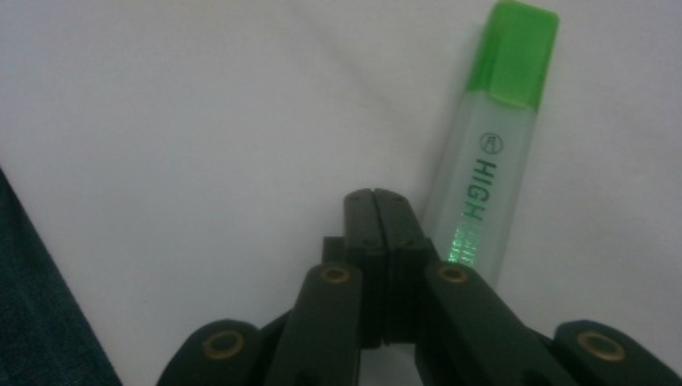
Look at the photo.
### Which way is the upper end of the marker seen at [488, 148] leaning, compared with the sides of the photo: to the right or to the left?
to the right

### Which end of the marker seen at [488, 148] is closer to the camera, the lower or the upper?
the lower end

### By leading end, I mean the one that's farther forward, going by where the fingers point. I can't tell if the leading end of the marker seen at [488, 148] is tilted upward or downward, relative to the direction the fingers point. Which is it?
upward

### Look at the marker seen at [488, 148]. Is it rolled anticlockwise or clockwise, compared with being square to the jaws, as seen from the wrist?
clockwise

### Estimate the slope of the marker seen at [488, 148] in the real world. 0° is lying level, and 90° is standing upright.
6 deg

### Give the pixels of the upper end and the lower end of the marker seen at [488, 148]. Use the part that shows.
[528, 2] and [453, 273]

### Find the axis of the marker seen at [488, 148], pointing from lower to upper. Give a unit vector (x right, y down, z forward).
[0.31, -0.94, 0.13]

